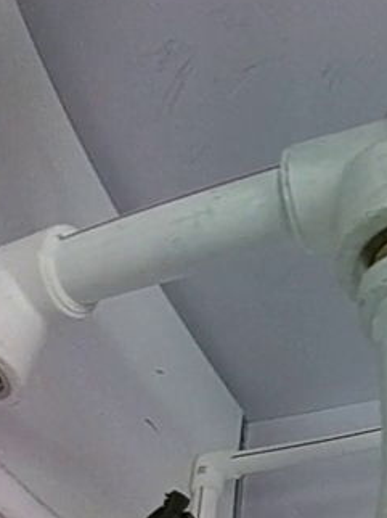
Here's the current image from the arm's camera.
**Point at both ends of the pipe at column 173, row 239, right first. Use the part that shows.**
column 287, row 197 and column 60, row 283

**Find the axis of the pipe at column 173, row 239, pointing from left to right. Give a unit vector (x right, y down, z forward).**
[0.83, -0.29, -0.48]

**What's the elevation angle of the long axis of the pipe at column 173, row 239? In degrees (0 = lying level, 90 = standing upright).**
84°

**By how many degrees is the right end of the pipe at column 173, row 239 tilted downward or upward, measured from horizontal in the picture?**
up by 21°

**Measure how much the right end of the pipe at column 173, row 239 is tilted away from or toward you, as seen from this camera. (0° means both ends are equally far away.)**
toward by 31°

